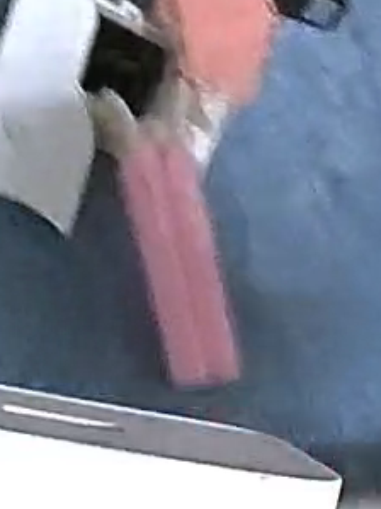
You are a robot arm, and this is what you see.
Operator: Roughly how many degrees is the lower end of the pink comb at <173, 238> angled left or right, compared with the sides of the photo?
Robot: Right by 16°
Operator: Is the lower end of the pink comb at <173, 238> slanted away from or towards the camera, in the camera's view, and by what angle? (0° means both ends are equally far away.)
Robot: Towards by 5°
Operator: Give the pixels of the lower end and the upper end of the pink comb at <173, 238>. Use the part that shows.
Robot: <214, 387> and <130, 90>
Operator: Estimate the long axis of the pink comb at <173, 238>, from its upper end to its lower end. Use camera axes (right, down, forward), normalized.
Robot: [0.27, 0.96, -0.07]
